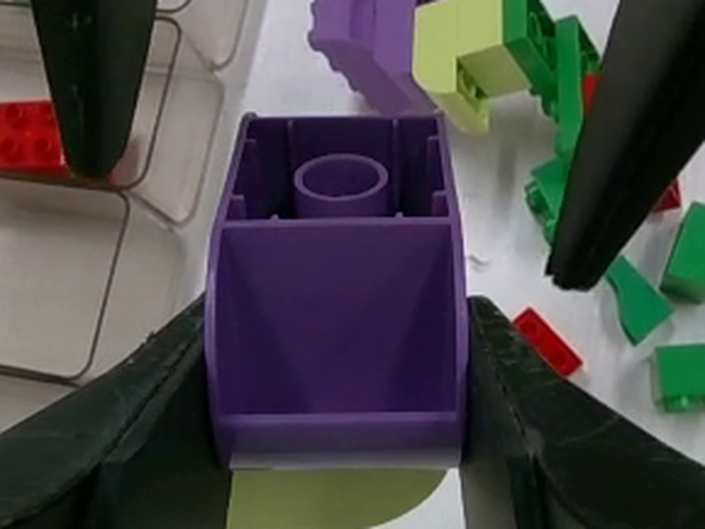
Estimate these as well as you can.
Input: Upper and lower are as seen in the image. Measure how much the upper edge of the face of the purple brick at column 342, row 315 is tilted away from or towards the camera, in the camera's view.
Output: Towards by 22 degrees.
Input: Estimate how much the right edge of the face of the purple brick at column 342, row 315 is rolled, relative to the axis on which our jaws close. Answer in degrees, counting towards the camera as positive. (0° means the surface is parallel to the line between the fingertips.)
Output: 1
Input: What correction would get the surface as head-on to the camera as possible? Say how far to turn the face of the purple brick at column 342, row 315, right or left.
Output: Turn it right by 3 degrees.
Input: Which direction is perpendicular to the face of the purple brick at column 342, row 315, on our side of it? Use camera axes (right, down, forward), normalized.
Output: x=-0.04, y=0.32, z=-0.95
